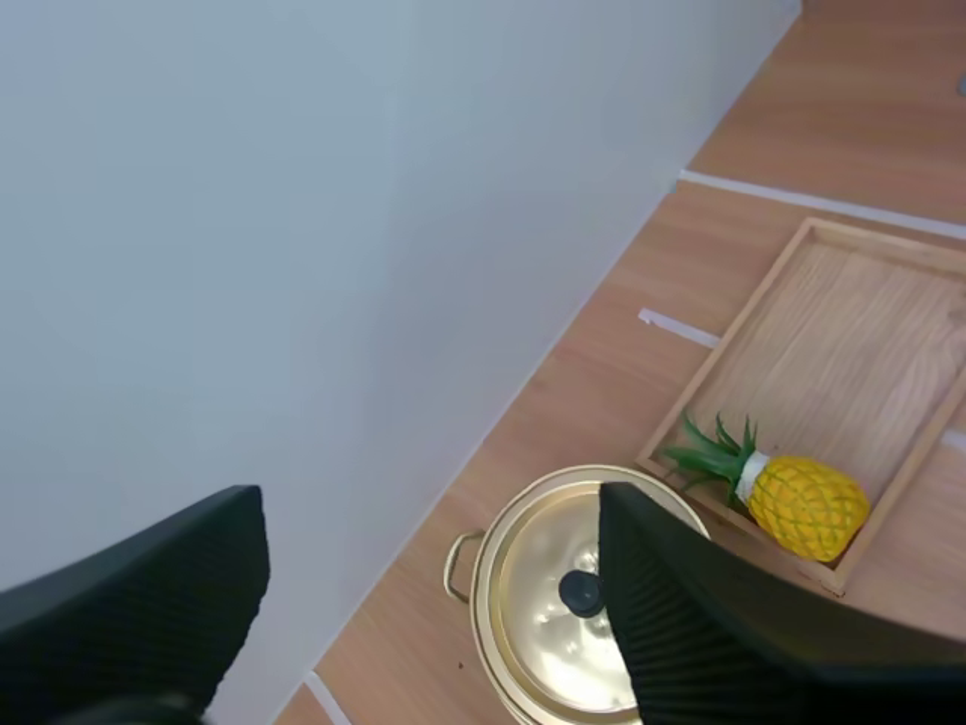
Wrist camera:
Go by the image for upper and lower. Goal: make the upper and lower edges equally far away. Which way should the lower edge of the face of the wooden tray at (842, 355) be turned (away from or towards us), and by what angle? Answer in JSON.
{"turn": "away", "degrees": 28}
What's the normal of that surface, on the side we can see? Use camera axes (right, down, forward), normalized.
x=-0.43, y=-0.46, z=-0.78
